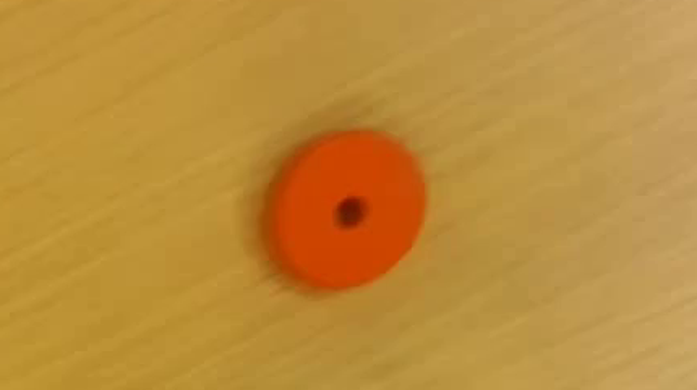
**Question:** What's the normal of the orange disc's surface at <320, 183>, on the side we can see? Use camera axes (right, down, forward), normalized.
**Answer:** (0.30, 0.12, -0.95)

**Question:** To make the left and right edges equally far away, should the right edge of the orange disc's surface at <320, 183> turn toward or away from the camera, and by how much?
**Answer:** Turn it toward the camera by 17 deg

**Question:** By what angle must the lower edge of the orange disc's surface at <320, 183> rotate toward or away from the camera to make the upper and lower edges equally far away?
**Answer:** Turn it toward the camera by 7 deg

